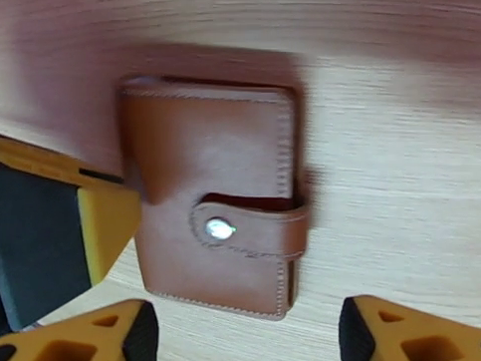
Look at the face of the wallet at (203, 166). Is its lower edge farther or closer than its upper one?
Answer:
farther
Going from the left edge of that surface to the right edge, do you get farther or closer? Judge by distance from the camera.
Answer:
closer
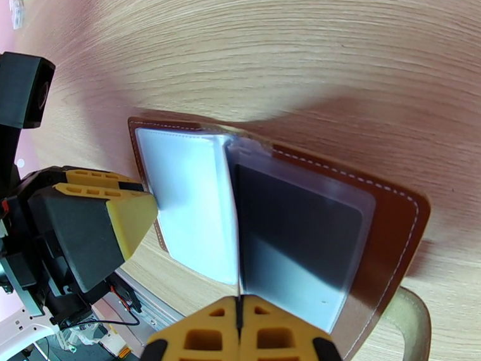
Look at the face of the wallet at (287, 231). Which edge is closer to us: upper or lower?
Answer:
the upper edge
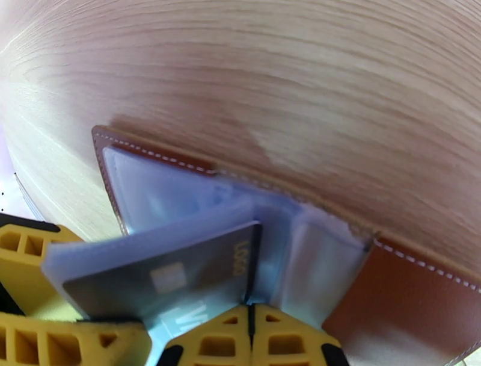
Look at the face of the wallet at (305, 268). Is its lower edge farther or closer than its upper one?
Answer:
farther
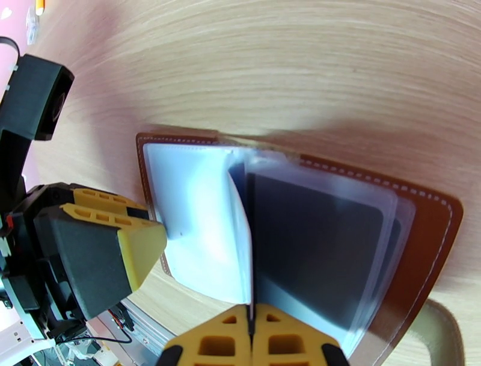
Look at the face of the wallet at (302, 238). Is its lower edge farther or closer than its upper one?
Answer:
farther
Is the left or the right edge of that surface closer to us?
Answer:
the right edge
